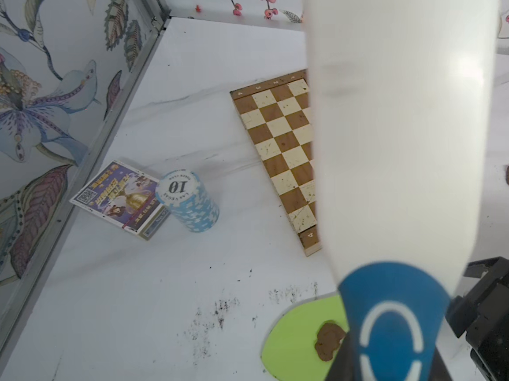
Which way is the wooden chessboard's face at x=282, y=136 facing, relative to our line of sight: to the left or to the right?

left

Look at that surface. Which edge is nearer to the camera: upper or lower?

lower

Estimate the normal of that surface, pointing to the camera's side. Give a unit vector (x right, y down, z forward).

x=-0.22, y=-0.47, z=-0.85

